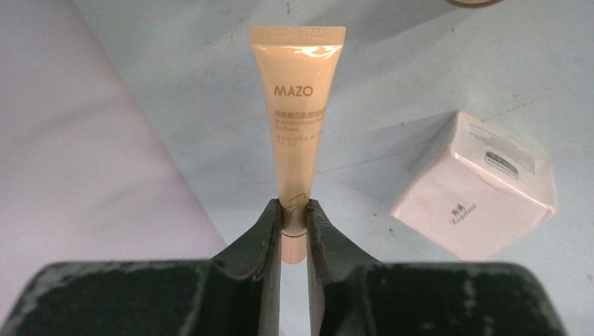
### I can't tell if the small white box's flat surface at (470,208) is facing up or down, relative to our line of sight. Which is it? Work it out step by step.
Normal (right, down, forward): [-0.50, 0.51, -0.70]
Result: down

